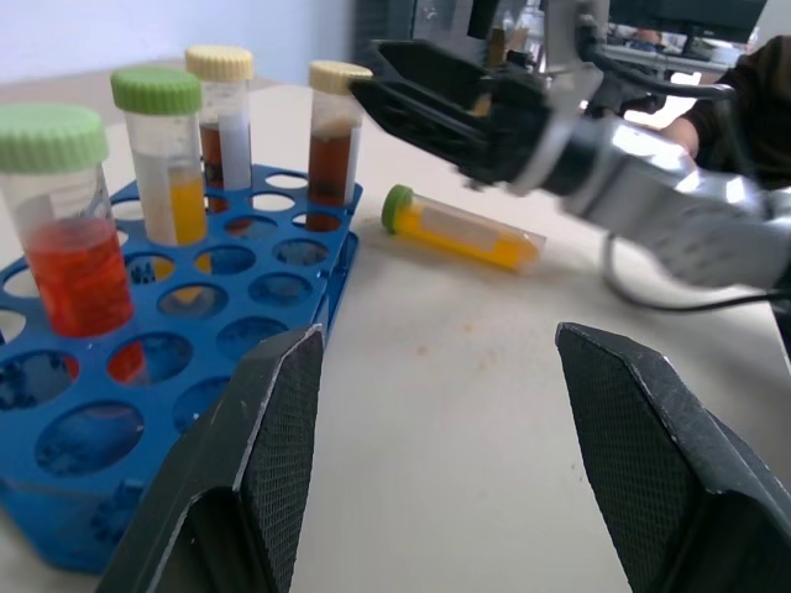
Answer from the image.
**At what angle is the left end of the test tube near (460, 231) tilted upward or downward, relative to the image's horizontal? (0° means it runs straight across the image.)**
upward by 18 degrees

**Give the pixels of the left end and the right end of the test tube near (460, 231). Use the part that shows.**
(383, 206) and (538, 257)

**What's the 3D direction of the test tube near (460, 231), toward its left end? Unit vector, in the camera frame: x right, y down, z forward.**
[-0.92, -0.34, 0.20]

